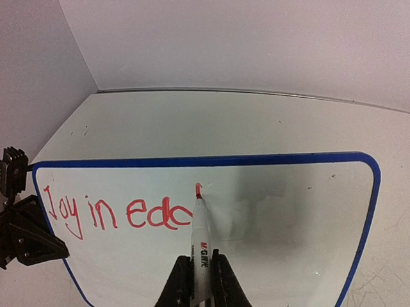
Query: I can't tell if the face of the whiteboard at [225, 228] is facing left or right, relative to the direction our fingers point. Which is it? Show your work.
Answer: Normal (right, down, forward): [-0.19, 0.27, -0.94]
Fingers: [-0.02, -0.44, 0.90]
Result: left
